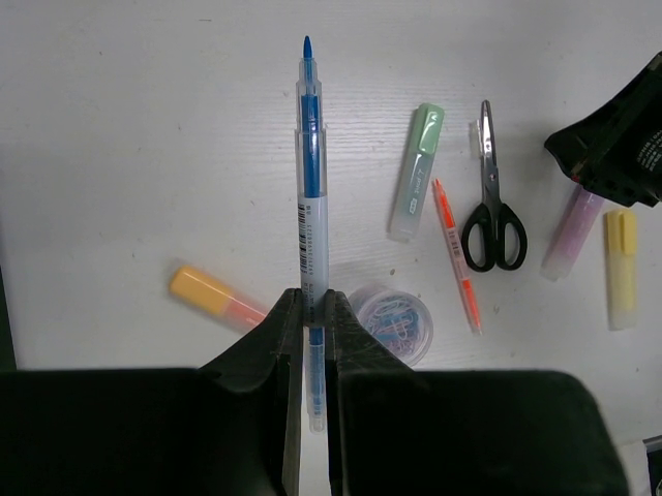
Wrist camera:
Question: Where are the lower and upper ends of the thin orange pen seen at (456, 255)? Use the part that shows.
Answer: (478, 334) and (435, 179)

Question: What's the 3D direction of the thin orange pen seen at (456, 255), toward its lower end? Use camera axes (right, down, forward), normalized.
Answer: [0.30, 0.95, 0.07]

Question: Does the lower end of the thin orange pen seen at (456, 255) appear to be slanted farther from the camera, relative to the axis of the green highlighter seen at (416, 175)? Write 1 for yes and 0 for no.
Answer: 1

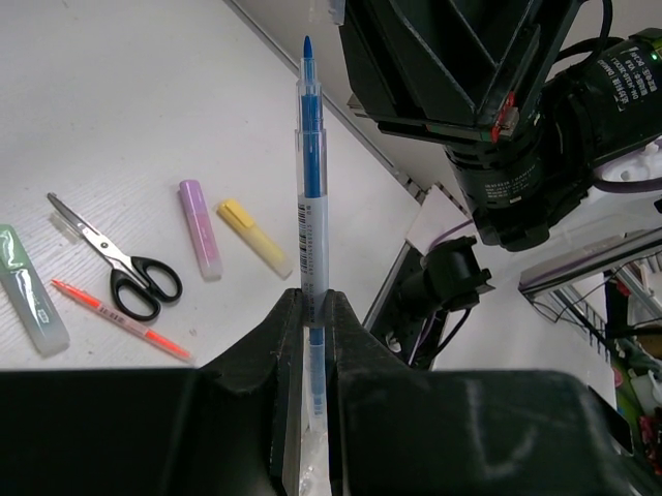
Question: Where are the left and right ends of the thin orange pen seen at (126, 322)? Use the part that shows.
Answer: (52, 280) and (192, 360)

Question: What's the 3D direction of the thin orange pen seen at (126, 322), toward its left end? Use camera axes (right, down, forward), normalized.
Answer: [-0.77, -0.57, -0.28]

